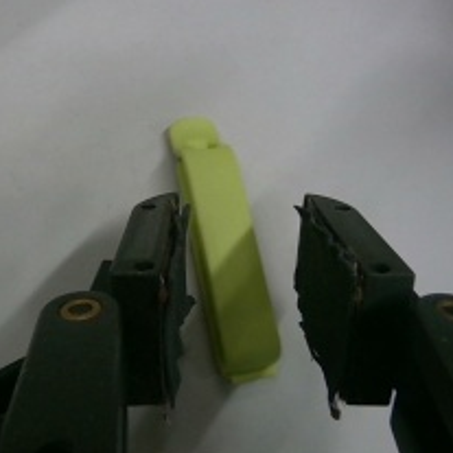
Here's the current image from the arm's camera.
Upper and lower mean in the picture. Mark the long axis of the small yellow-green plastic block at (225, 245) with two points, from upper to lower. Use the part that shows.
(197, 116) and (254, 379)

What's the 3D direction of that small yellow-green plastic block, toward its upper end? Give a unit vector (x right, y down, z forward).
[-0.21, -0.93, 0.29]

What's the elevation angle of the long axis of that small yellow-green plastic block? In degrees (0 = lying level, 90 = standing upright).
0°

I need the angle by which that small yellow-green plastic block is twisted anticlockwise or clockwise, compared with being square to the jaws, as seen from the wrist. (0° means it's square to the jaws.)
13° anticlockwise

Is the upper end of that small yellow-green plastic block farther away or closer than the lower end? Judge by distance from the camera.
Farther away

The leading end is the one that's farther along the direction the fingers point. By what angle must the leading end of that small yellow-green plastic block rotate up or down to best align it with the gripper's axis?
Turn it 54° down

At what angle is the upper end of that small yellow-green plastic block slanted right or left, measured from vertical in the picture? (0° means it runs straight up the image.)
12° left

